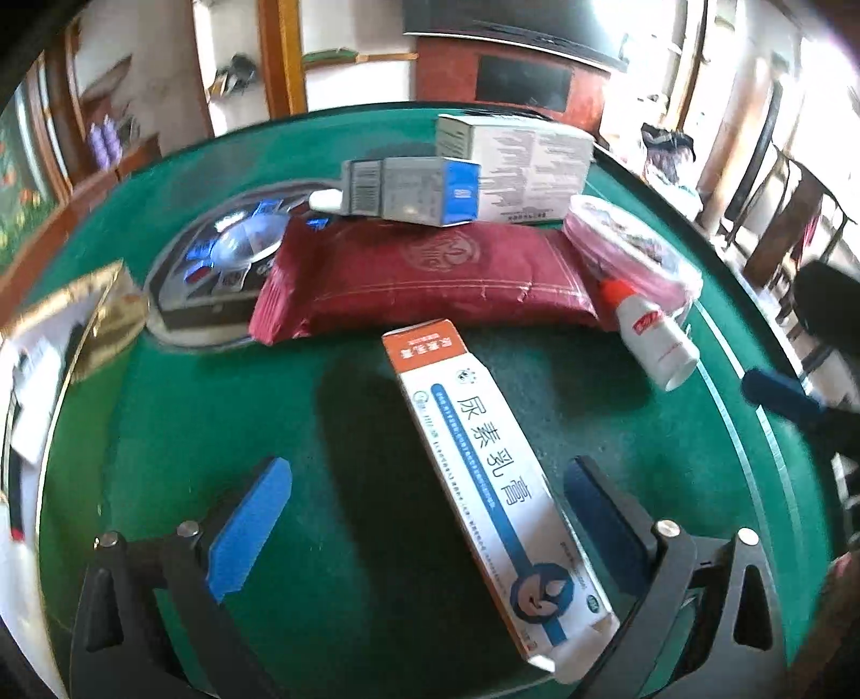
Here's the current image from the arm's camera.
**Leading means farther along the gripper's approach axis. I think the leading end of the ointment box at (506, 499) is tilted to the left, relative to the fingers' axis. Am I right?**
Yep

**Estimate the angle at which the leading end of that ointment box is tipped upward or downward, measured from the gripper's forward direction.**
Up by 37°

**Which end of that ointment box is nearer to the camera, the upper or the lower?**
Lower

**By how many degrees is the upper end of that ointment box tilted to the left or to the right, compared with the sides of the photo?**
Left by 27°

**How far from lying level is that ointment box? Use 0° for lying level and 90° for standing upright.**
3°

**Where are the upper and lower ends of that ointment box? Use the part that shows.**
(413, 319) and (594, 673)

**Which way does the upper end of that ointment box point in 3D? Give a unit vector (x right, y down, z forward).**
[-0.38, -0.72, 0.59]

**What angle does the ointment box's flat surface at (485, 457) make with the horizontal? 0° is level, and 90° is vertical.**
3°

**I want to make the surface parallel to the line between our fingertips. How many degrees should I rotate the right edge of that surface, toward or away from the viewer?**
Turn it away from the viewer by 1°

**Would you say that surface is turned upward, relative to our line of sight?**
Yep

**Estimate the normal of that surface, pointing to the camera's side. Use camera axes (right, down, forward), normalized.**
[0.00, -0.62, -0.78]

